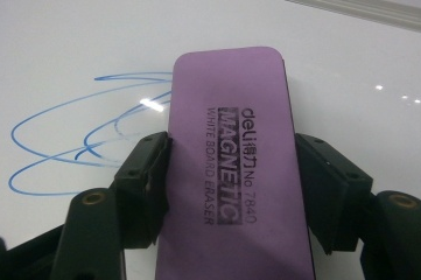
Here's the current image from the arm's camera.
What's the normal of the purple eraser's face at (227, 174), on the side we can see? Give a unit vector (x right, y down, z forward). [-0.09, -0.36, -0.93]
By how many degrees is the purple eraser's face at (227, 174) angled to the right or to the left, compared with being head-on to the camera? 2 degrees left.
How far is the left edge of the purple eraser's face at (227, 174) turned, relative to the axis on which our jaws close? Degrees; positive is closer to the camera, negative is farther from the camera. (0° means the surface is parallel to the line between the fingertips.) -7
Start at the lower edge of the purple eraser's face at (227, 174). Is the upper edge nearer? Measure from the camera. No.
